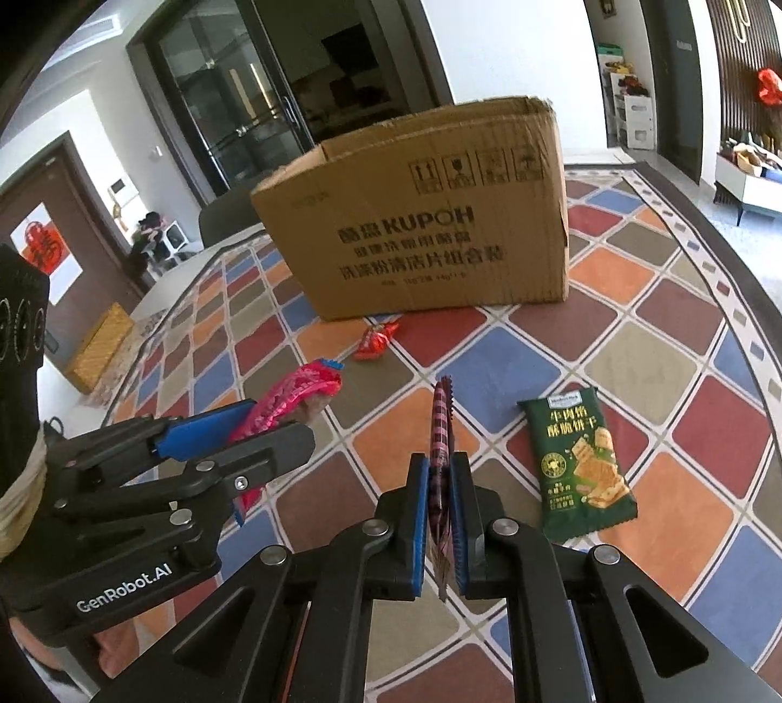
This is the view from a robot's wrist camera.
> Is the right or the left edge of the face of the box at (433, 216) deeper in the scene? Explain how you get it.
Normal (right, down, forward): [-0.24, 0.77, -0.59]
Result: the left edge
